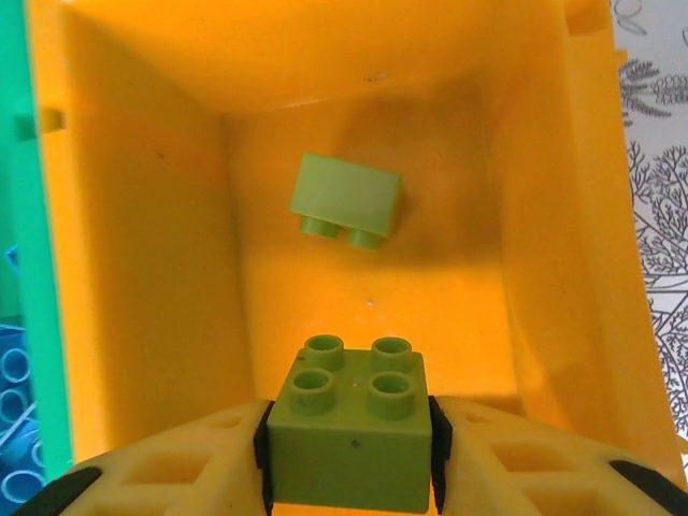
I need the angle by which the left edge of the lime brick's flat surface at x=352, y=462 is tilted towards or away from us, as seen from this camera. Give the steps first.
Normal (right, down, forward): [-0.12, 0.25, -0.96]
Result: Away from us by 8 degrees.
